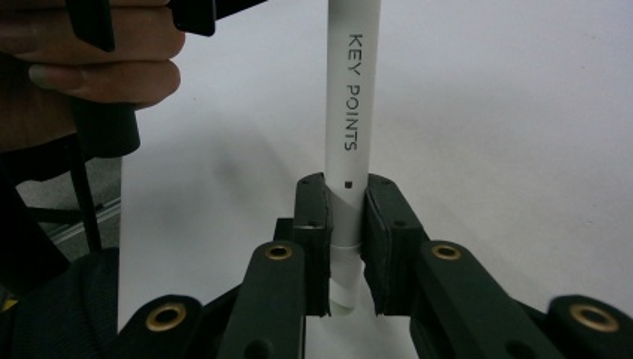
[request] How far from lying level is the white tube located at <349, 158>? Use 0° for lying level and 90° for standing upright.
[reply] 67°
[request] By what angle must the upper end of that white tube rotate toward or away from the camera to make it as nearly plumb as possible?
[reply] turn it toward the camera by 17°
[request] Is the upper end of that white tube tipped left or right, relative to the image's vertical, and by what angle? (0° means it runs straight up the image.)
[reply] right by 3°
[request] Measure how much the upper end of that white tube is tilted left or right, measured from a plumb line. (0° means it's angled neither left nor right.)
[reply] right by 16°
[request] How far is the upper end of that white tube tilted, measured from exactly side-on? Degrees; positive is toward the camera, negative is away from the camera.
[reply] 28
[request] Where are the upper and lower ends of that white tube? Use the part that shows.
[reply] <355, 0> and <342, 308>
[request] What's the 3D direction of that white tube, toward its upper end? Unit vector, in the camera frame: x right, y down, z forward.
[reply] x=0.00, y=-0.90, z=-0.44
